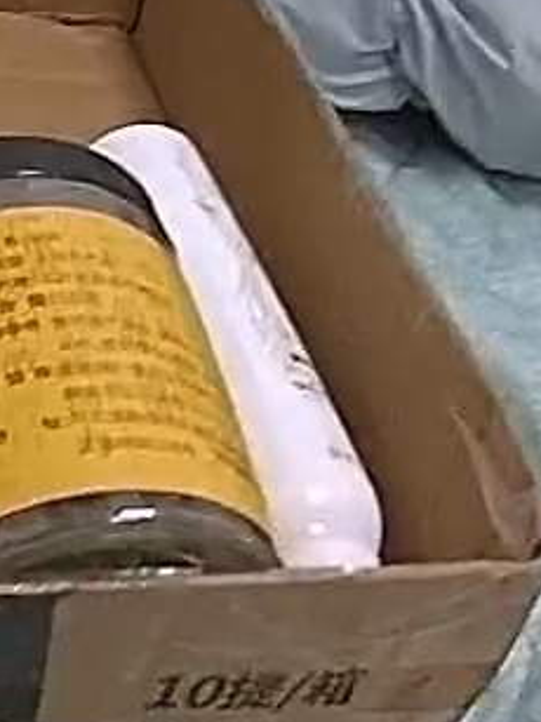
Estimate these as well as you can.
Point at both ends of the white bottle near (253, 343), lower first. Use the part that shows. (347, 578) and (146, 113)
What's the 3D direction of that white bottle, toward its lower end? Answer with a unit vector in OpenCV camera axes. x=0.31, y=0.66, z=-0.68
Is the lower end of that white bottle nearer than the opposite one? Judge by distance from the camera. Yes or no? yes
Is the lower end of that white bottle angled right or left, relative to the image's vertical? right
